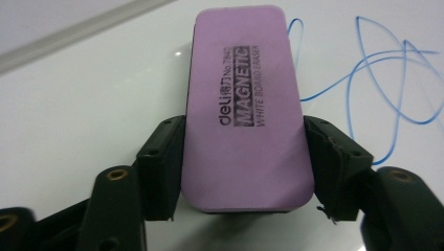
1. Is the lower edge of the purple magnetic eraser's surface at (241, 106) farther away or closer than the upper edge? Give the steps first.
Normal (right, down, forward): [-0.04, -0.39, -0.92]
Result: Closer
